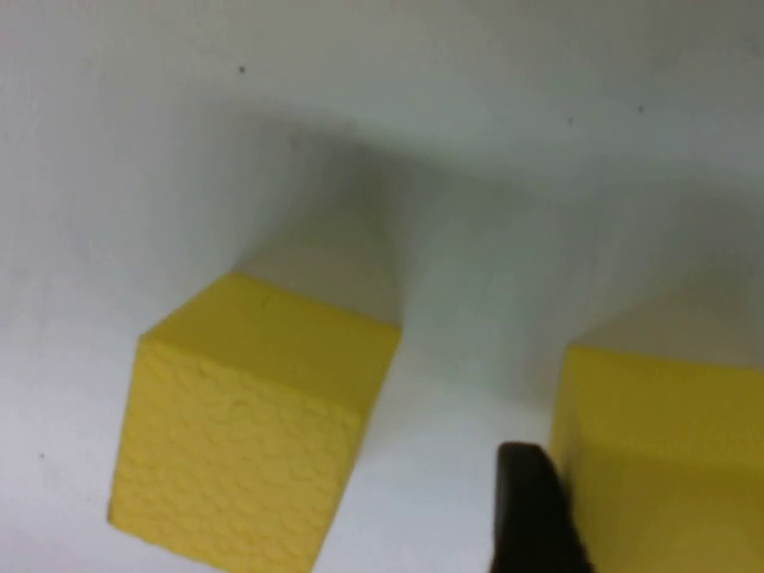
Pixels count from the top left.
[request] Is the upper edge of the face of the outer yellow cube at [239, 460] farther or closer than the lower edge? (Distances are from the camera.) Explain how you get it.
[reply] Normal (right, down, forward): (-0.15, 0.24, -0.96)
Result: Closer.
